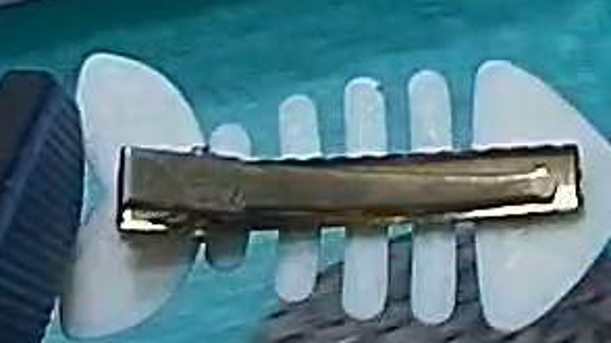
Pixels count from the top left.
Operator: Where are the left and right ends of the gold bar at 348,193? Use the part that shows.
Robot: 117,194 and 579,182
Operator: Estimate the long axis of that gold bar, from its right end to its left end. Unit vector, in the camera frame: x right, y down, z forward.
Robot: (-1.00, 0.02, -0.07)
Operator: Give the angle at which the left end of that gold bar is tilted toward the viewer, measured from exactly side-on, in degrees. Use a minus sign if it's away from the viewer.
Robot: 6
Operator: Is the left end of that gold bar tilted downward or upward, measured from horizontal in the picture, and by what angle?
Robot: downward by 2 degrees
